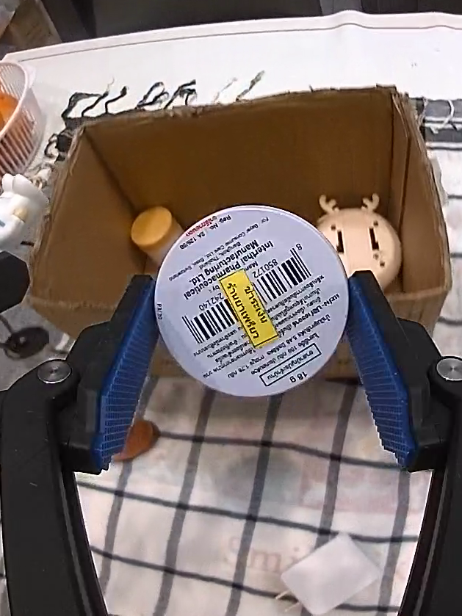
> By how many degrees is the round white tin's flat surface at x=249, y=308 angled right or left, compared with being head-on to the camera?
left by 2 degrees
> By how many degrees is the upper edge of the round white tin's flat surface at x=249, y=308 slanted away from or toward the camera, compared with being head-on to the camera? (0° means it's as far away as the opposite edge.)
toward the camera by 4 degrees
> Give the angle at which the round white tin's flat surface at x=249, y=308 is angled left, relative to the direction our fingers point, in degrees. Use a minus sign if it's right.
3
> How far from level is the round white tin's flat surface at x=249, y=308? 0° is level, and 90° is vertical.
27 degrees
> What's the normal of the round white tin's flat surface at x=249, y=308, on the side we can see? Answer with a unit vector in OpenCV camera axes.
(-0.08, 0.06, -1.00)
